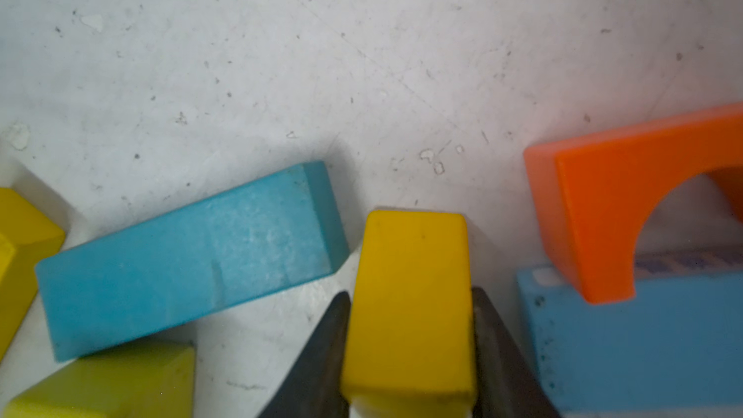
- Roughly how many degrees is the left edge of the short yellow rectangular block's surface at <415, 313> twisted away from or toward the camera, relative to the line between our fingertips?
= away from the camera by 2°
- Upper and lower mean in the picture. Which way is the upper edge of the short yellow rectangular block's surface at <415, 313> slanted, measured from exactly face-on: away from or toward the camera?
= away from the camera
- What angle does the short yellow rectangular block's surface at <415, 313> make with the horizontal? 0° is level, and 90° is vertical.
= 42°
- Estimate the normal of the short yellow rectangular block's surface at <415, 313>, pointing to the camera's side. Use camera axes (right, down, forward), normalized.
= [-0.11, -0.51, -0.85]
